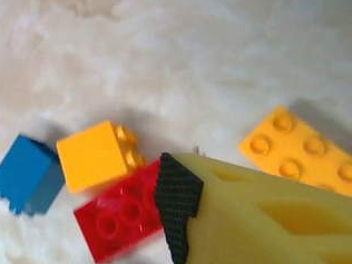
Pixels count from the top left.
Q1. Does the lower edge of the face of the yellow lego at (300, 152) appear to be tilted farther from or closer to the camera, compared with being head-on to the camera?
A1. Closer.

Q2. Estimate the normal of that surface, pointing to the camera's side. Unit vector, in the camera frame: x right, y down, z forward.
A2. (-0.31, -0.20, -0.93)

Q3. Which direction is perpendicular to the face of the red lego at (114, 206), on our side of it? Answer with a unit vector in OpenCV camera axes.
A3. (-0.28, -0.19, -0.94)

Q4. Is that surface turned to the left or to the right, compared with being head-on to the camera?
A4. Left.

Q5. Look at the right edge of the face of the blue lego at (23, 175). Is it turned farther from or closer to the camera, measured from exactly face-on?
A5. Closer.

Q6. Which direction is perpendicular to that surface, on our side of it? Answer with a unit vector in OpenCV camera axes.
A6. (-0.26, -0.17, -0.95)

